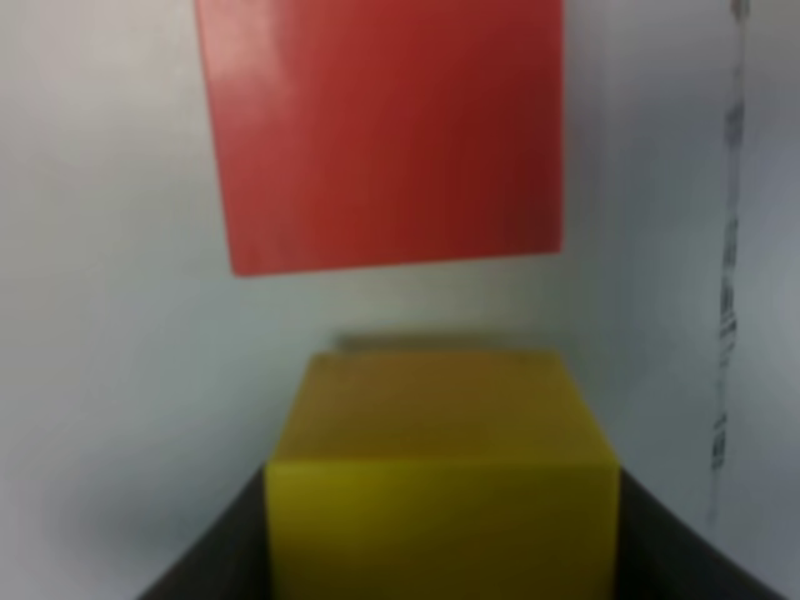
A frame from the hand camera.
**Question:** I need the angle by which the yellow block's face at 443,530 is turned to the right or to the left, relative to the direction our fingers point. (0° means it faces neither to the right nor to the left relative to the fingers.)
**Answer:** 3° to the left

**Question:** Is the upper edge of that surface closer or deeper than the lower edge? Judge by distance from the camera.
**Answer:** closer

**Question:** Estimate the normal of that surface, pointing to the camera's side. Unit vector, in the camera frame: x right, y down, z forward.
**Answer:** x=-0.02, y=0.17, z=-0.99

